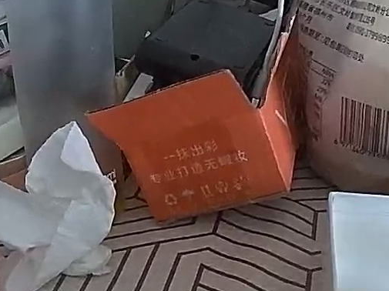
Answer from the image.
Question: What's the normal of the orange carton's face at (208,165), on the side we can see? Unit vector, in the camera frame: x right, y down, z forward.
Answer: [-0.17, 0.46, -0.87]

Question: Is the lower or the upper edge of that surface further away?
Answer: Lower.

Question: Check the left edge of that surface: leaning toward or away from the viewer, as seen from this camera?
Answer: Away.

